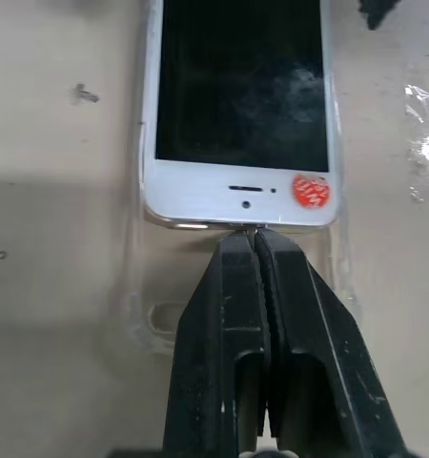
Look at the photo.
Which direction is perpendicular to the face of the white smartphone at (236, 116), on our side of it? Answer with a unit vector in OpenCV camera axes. [0.16, -0.27, -0.95]
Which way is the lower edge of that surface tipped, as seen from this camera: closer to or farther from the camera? Closer.
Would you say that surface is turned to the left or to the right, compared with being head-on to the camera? Right.
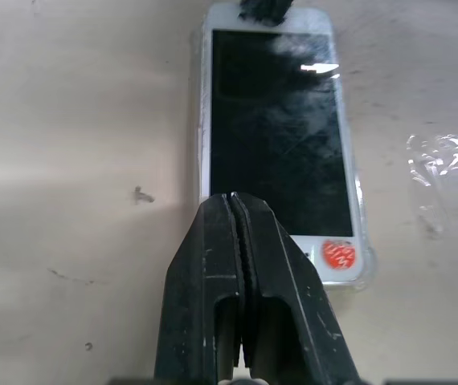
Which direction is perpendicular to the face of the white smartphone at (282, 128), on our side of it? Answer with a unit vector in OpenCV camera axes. [0.12, -0.31, -0.94]
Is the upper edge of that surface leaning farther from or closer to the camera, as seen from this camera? Farther.
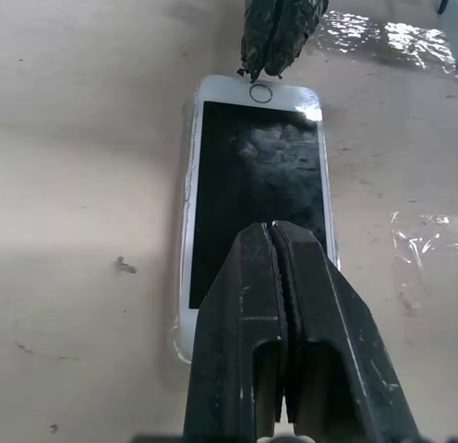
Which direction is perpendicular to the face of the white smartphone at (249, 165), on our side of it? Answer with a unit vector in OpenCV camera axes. [0.13, -0.42, -0.90]
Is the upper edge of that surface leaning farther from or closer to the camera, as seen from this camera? Farther.
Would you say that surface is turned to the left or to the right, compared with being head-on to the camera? Right.
